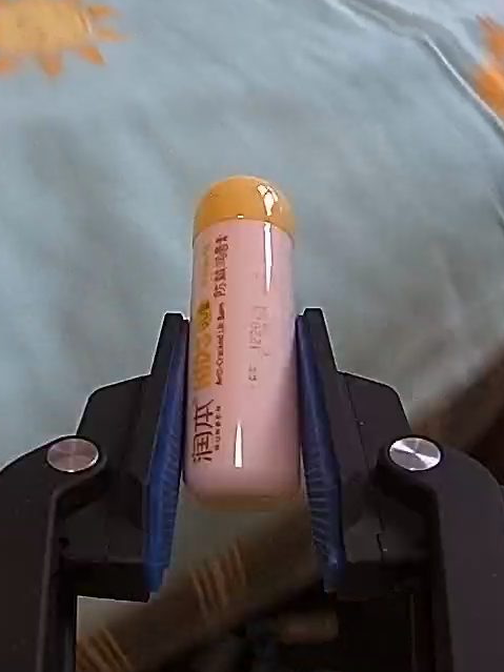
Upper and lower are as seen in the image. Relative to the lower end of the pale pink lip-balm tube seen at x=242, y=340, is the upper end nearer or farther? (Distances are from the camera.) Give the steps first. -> Ends: upper x=248, y=177; lower x=237, y=503
Axis, lower to upper (right, down, forward): x=0.02, y=-0.87, z=0.50
Result: farther
